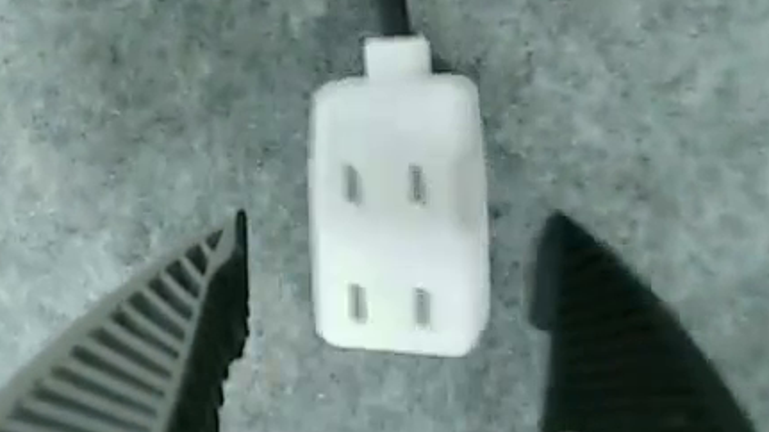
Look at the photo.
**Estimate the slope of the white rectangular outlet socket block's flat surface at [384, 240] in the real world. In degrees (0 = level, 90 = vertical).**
4 deg

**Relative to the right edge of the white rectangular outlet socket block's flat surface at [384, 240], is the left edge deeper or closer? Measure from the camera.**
Deeper

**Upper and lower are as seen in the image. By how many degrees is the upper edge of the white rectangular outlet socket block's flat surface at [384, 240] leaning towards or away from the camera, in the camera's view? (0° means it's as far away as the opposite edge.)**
17 deg towards

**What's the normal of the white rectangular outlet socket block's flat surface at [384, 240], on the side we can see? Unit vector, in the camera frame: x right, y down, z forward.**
x=-0.16, y=0.26, z=-0.95

